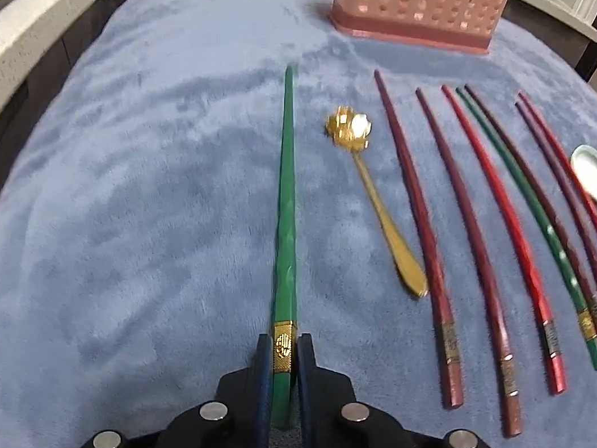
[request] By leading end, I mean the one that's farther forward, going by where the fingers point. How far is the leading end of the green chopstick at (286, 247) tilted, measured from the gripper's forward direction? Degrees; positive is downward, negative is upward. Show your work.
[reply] Ends: upper (288, 66); lower (283, 429)
Axis, lower to upper (right, down, forward): (-0.01, -0.80, 0.60)
Fingers: (-0.05, -0.18, 0.98)
Result: -42
